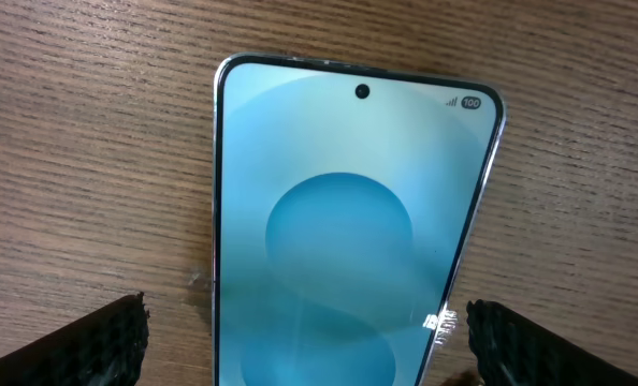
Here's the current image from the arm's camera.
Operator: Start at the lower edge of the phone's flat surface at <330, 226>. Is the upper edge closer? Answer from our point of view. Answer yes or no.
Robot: yes
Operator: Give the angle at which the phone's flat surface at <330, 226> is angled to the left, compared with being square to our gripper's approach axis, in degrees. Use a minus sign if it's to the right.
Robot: -1
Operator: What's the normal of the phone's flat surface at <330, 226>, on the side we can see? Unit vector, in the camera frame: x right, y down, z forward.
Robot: x=0.03, y=0.34, z=-0.94
